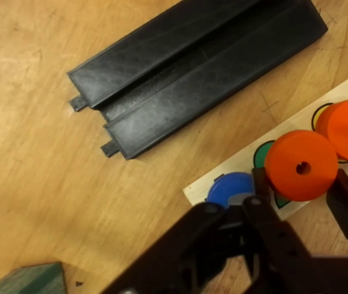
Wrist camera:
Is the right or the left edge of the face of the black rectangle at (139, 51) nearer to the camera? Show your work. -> Normal (right, down, forward): (-0.17, 0.01, -0.99)
Result: Right.
